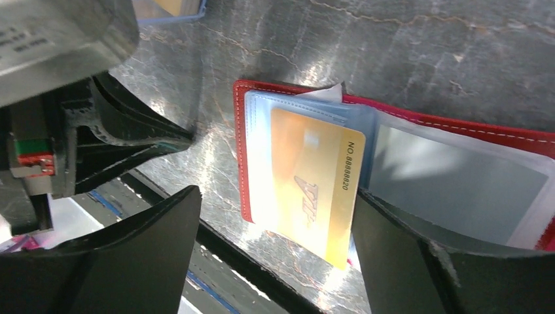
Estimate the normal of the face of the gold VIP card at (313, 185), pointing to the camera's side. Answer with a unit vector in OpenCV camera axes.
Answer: (-0.65, 0.34, -0.68)
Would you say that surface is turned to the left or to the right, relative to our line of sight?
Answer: to the left
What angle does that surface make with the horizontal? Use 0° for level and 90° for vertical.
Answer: 10°
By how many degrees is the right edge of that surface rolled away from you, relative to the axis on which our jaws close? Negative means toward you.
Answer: -41
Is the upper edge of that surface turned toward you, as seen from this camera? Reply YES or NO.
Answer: YES
